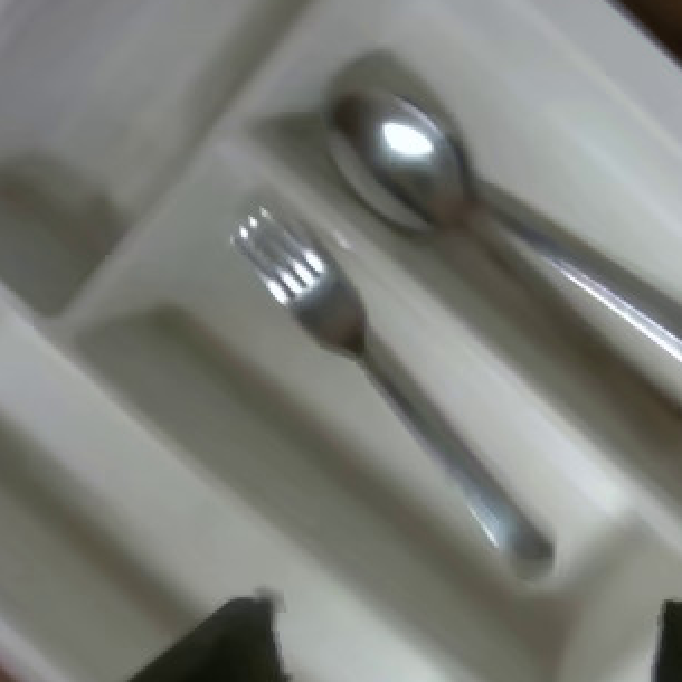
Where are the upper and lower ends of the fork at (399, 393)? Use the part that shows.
(247, 213) and (549, 570)
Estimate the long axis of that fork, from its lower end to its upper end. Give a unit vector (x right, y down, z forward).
(-0.64, -0.77, 0.00)
